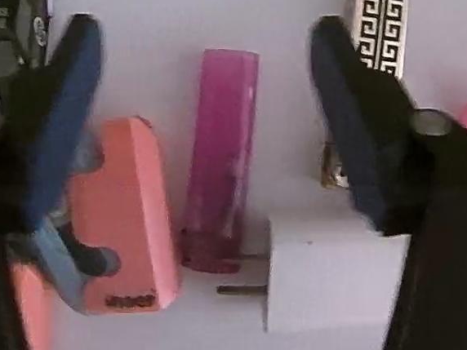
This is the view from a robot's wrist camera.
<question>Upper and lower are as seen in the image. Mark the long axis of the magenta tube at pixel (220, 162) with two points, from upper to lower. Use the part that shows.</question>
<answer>(235, 50) and (204, 272)</answer>
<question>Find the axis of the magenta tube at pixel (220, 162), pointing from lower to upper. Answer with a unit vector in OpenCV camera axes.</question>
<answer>(0.12, -0.99, -0.11)</answer>
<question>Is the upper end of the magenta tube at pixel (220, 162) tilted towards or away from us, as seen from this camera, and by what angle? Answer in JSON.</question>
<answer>{"direction": "towards", "degrees": 5}</answer>
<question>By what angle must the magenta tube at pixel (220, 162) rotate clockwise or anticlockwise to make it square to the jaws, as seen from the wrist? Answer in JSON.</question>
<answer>{"turn": "anticlockwise", "degrees": 10}</answer>
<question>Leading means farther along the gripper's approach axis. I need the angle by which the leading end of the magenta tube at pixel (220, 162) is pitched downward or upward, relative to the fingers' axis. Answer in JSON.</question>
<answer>{"direction": "up", "degrees": 50}</answer>
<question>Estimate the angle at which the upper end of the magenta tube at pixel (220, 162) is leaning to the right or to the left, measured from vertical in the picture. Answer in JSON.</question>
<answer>{"direction": "right", "degrees": 8}</answer>
